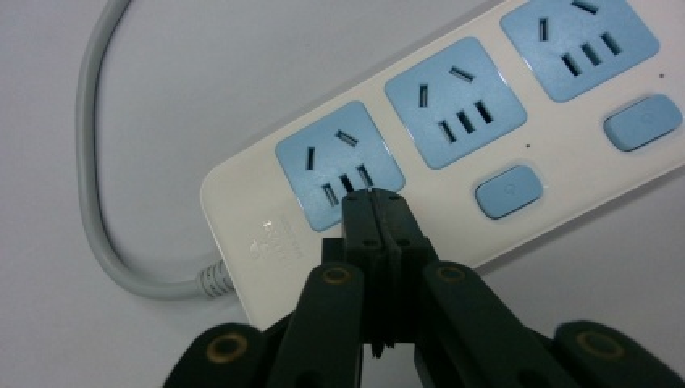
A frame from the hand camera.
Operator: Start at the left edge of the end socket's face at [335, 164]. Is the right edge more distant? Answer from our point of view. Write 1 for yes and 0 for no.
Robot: 0
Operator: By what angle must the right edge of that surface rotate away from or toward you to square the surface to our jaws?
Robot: turn it away from me by 11 degrees
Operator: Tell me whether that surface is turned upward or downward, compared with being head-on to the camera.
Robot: up
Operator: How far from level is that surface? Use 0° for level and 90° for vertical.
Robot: 1 degree
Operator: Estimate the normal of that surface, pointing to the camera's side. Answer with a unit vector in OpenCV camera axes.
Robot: [-0.18, -0.13, -0.97]
